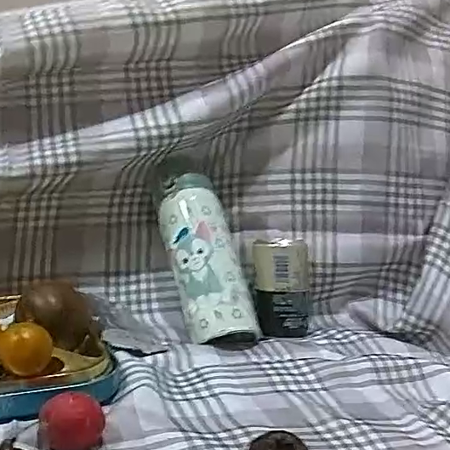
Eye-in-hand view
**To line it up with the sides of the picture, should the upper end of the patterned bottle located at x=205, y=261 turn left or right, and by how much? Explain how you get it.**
Ends: upper x=180, y=176; lower x=227, y=348
Result: turn it 15° right

